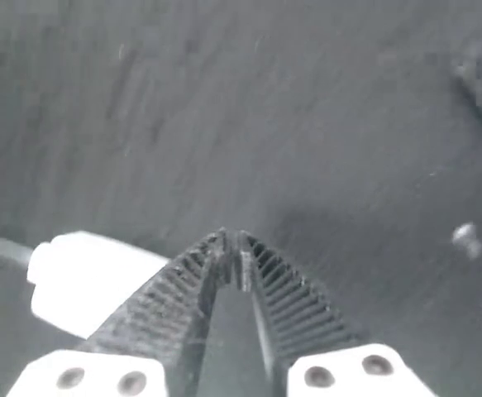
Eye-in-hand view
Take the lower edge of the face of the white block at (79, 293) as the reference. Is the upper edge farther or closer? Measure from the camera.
closer
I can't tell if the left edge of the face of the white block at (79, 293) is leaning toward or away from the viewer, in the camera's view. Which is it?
away
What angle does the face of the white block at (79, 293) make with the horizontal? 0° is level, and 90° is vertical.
6 degrees
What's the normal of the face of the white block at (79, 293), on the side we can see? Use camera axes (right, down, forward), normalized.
(-0.11, 0.14, -0.98)
